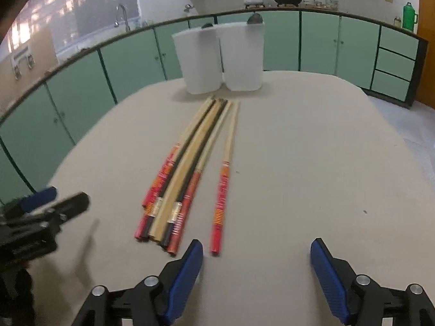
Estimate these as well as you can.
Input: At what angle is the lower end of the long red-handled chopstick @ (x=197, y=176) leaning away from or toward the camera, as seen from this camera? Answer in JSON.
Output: {"direction": "toward", "degrees": 49}
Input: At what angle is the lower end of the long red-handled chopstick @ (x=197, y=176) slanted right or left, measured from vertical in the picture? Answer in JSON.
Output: {"direction": "left", "degrees": 21}
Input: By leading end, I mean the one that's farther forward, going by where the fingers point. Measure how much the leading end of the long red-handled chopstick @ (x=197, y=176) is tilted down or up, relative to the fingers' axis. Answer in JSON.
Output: {"direction": "up", "degrees": 35}
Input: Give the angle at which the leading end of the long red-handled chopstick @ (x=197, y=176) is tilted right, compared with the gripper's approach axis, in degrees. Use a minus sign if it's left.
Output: 6
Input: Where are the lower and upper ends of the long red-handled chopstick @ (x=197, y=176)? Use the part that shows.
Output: (x=170, y=254) and (x=230, y=101)
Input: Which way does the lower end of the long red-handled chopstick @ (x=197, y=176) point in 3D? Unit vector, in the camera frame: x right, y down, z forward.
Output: (-0.22, 0.66, -0.72)
